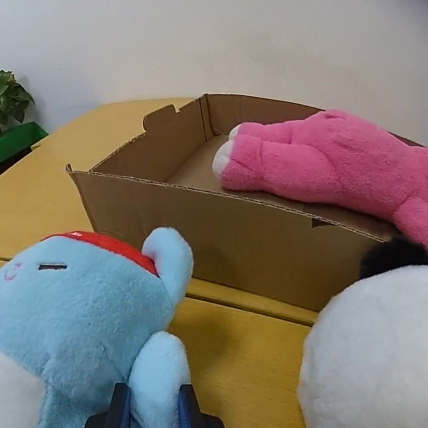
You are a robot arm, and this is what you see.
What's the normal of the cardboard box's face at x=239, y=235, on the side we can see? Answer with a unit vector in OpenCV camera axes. [-0.31, 0.56, -0.77]
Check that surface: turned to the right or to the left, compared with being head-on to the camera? Left
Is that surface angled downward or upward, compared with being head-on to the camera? Down
